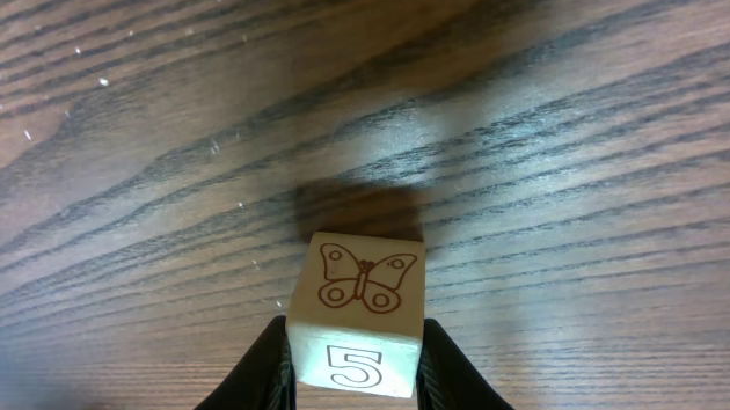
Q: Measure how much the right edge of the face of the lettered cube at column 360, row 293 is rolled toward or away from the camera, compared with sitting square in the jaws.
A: 0 deg
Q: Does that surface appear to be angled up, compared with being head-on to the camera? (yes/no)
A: yes
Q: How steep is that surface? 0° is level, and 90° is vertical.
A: 89 deg
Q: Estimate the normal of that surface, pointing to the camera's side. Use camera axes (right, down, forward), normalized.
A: x=0.00, y=-0.75, z=-0.66
